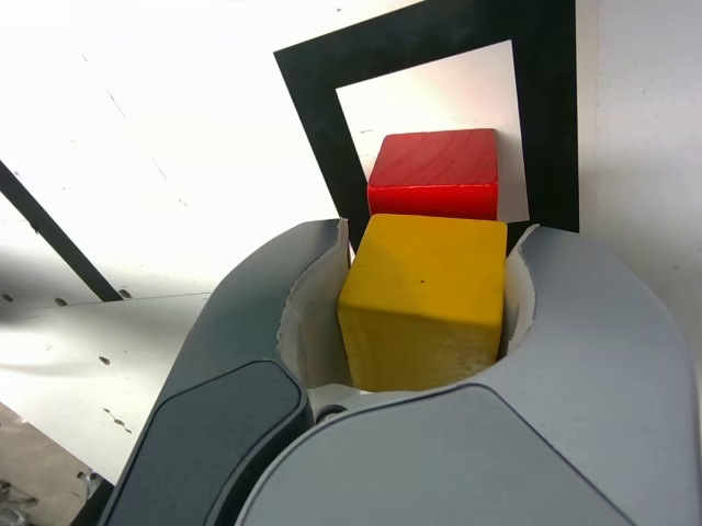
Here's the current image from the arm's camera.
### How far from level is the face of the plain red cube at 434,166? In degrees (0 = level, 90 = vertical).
89 degrees

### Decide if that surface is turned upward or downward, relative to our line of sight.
upward

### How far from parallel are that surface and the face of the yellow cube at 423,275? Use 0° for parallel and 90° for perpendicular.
7 degrees

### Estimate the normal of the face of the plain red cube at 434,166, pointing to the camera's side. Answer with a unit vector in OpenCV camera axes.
[-0.17, -0.75, -0.64]

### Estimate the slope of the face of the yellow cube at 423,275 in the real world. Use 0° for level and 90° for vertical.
82 degrees

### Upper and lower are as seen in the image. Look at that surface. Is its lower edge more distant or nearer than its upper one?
nearer

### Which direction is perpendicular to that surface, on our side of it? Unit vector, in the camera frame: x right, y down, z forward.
[-0.15, -0.67, -0.73]

